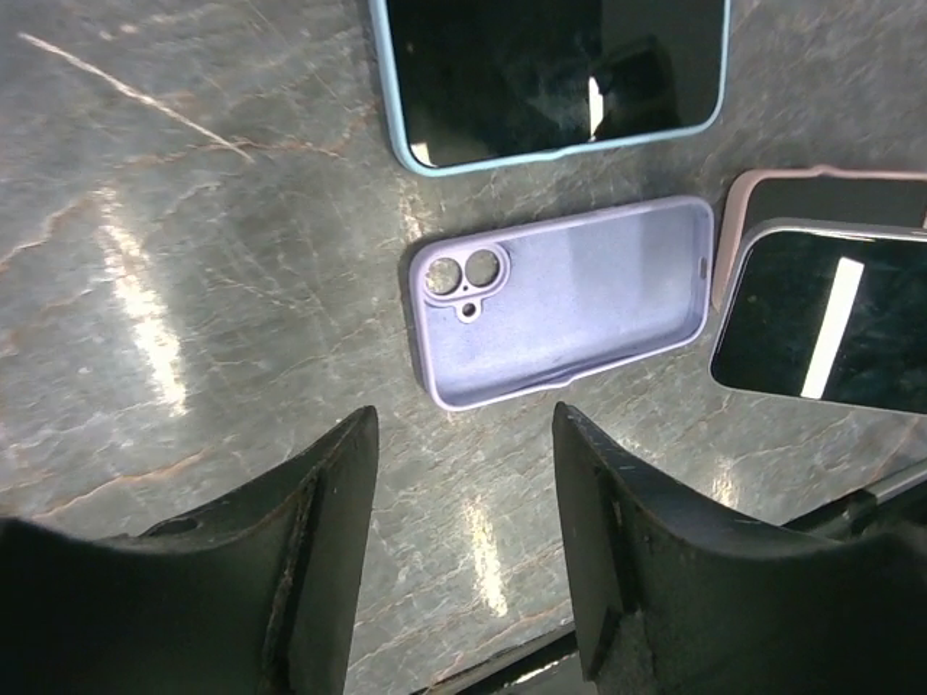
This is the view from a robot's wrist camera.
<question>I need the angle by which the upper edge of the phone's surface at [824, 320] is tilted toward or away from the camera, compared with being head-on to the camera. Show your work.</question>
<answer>Normal (right, down, forward): x=-0.23, y=0.56, z=-0.79
Result: 33 deg toward the camera</answer>
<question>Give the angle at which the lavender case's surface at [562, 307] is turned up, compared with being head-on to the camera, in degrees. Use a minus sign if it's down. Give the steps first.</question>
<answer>Normal (right, down, forward): x=0.35, y=0.31, z=-0.88
Result: -17</answer>
